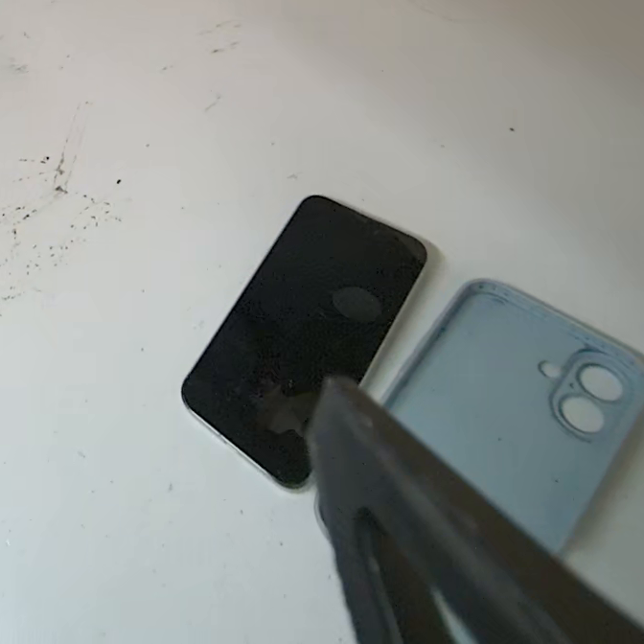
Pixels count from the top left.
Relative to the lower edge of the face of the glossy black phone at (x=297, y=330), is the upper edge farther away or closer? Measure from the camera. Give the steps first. Normal (right, down, forward): [-0.02, -0.43, -0.90]
Result: Farther away
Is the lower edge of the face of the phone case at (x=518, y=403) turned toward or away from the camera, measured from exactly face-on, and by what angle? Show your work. Normal (right, down, forward): [-0.03, -0.47, -0.88]
Result: 25° toward
